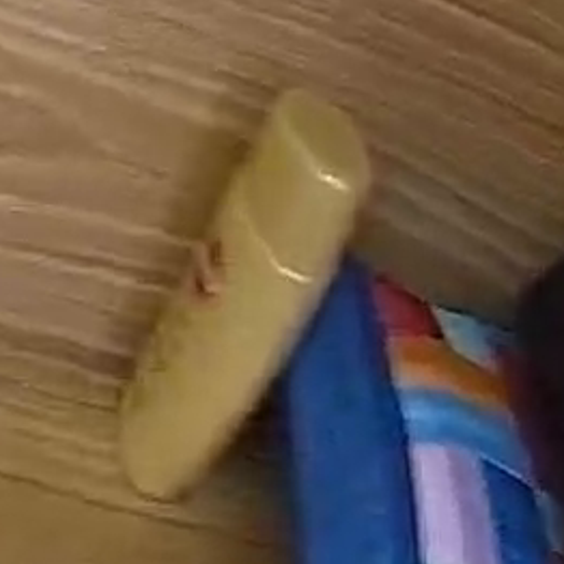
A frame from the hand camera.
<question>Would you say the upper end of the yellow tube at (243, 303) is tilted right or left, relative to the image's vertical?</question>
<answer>Right</answer>
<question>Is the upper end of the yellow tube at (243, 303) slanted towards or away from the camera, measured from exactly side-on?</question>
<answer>Towards</answer>
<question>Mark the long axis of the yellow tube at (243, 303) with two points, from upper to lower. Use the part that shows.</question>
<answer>(340, 106) and (134, 494)</answer>
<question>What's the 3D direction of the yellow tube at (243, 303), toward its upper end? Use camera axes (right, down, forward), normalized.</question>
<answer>(0.44, -0.76, -0.49)</answer>
